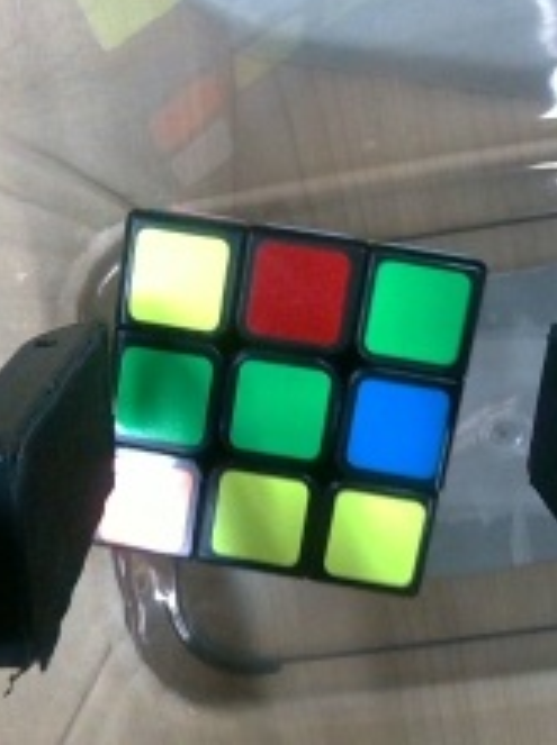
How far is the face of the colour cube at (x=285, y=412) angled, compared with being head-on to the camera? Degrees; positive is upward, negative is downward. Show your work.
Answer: Normal (right, down, forward): (-0.03, 0.19, -0.98)
Result: -14
